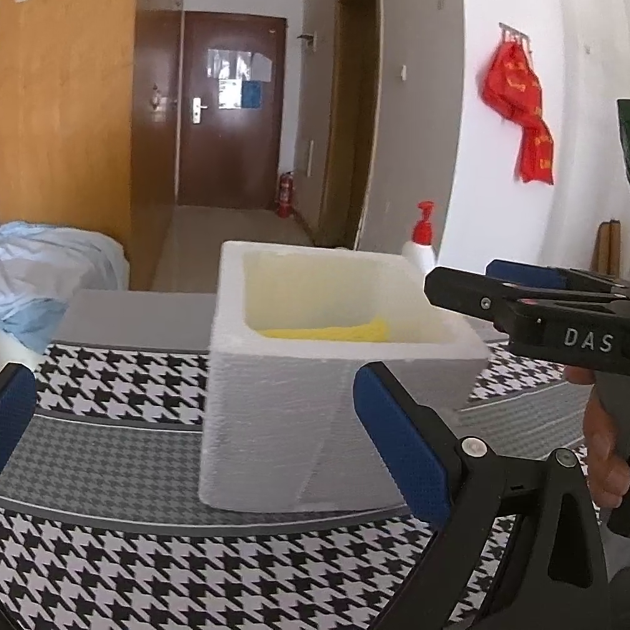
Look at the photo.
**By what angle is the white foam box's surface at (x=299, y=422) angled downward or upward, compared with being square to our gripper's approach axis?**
down by 6°

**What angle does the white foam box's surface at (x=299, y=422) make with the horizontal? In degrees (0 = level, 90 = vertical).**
90°

